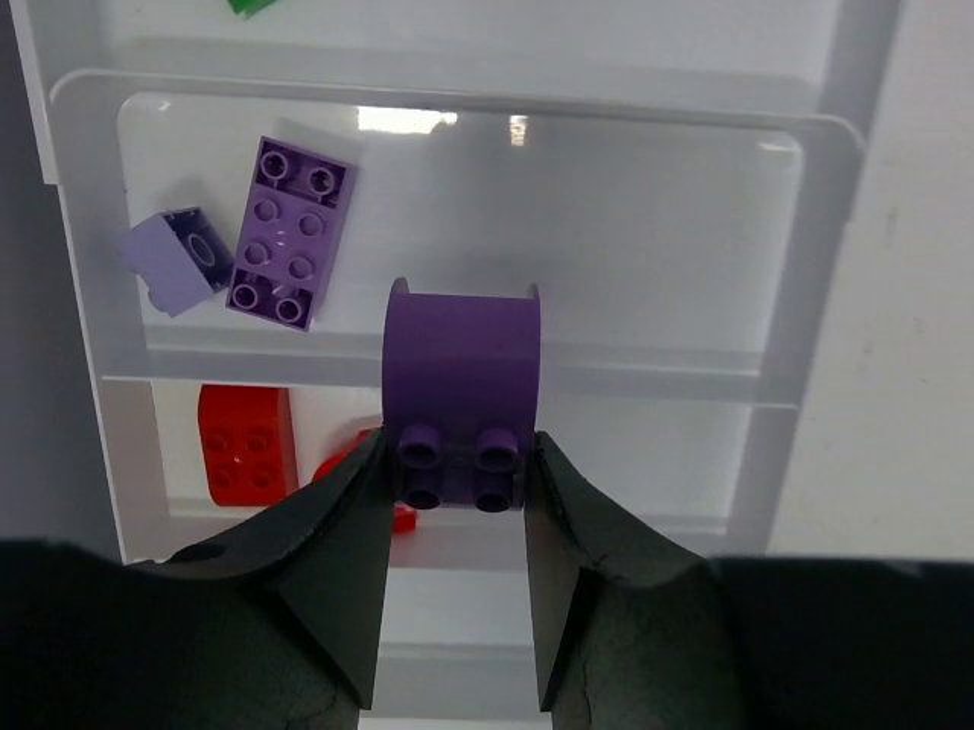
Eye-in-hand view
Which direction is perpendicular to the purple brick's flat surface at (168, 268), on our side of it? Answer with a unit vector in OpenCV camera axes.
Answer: (0.00, 0.33, -0.94)
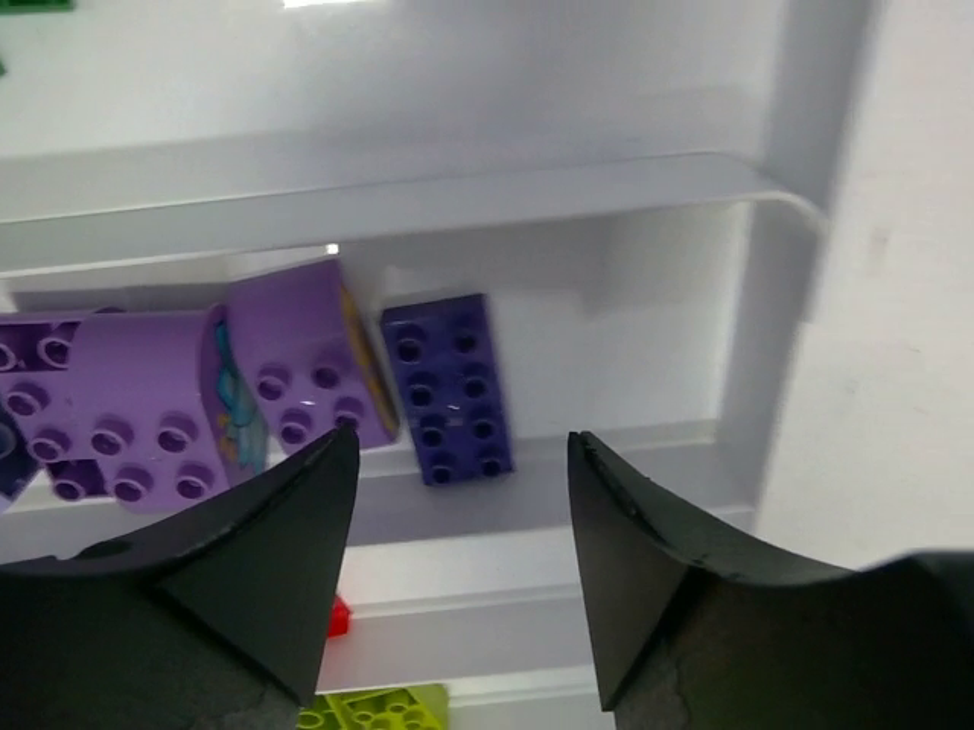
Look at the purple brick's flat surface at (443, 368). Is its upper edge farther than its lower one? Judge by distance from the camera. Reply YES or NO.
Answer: NO
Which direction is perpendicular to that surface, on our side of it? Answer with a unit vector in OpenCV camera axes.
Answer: (0.18, 0.45, -0.87)
